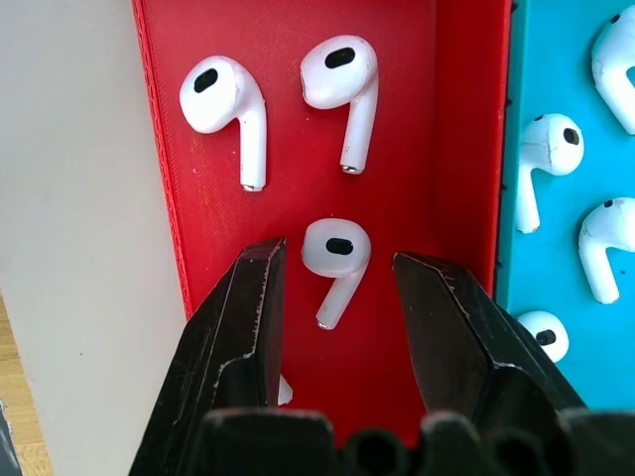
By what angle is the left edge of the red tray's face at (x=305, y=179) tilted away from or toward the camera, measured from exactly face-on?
Toward by 2 deg
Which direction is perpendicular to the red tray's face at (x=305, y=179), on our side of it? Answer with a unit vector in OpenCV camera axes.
(0.07, 0.27, -0.96)
